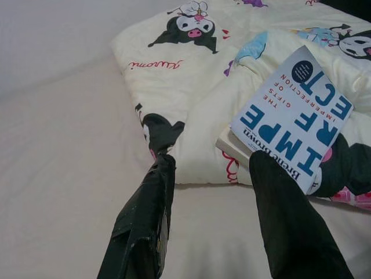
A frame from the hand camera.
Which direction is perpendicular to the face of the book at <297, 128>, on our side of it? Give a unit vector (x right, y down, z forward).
(0.13, -0.34, -0.93)
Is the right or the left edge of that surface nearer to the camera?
left
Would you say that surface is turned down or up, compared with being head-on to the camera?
up
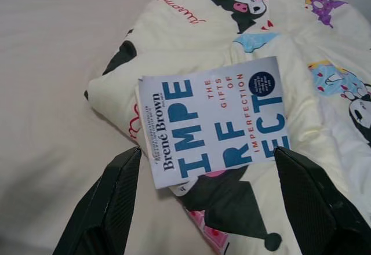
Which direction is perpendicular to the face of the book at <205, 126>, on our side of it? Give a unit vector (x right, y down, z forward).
(0.16, -0.17, -0.97)
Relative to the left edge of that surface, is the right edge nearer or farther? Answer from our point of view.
farther
